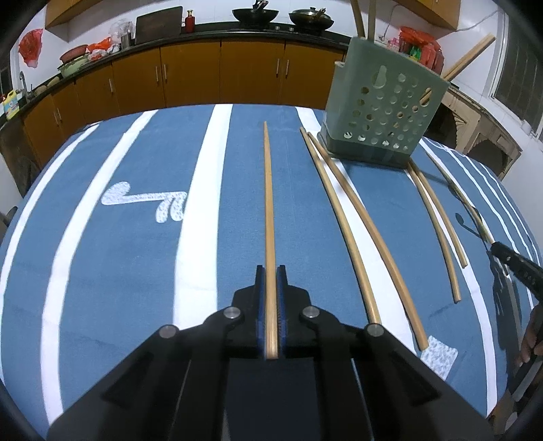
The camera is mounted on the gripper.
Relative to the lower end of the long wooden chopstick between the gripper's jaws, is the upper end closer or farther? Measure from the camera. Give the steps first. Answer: Ends: upper (266, 121); lower (273, 358)
Axis, lower to upper (right, down, forward): (-0.03, -0.76, 0.65)
Result: Farther.
